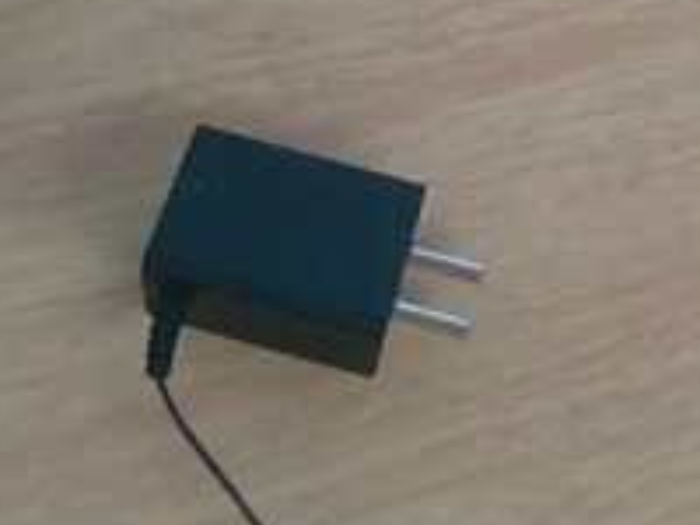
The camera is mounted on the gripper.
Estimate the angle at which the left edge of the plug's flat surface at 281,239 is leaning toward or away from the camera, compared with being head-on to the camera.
0°.
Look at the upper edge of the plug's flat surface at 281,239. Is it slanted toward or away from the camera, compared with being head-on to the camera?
Away.
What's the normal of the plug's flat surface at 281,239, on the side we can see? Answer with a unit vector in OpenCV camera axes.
(0.05, -0.39, -0.92)
